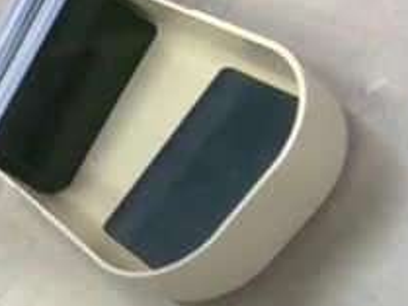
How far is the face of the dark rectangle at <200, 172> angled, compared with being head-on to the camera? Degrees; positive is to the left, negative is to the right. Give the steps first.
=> Normal (right, down, forward): (-0.53, -0.41, -0.74)
Result: 35
